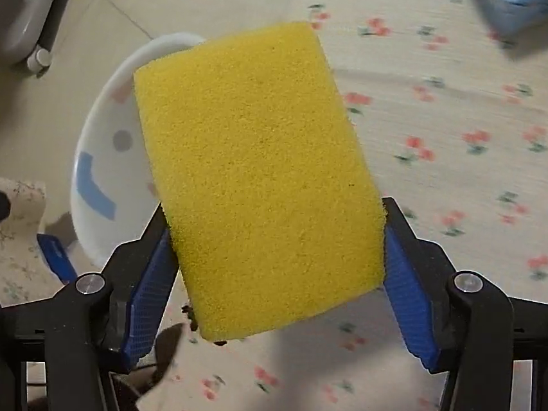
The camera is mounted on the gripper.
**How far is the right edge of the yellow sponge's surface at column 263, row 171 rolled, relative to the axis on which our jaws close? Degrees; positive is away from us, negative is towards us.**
2

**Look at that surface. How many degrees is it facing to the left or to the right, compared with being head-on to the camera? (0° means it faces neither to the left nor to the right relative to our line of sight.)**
0°

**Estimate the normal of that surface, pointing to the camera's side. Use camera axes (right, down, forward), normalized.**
[0.03, -0.06, -1.00]

